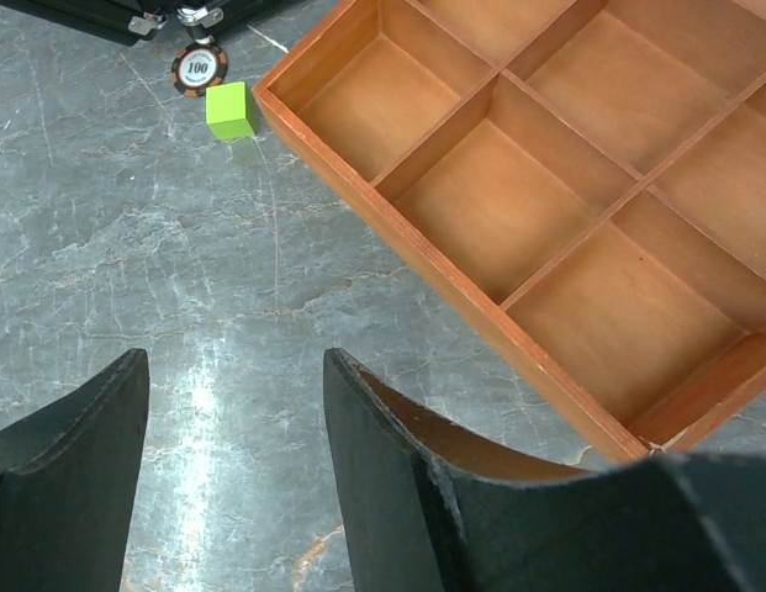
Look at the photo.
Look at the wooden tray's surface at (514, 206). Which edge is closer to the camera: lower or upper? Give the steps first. Normal (right, down, forward): x=-0.03, y=-0.16, z=-0.99
Result: the lower edge
